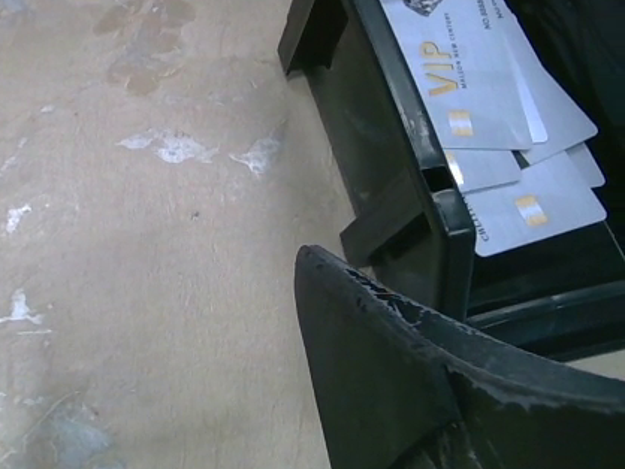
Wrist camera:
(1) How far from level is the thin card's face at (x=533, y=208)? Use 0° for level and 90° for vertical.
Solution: 1 deg
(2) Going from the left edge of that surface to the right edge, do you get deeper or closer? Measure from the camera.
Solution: Deeper
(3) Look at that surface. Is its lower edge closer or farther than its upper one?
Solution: Closer
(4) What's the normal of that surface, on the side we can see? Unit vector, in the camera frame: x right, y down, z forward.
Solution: (0.25, -0.29, -0.92)
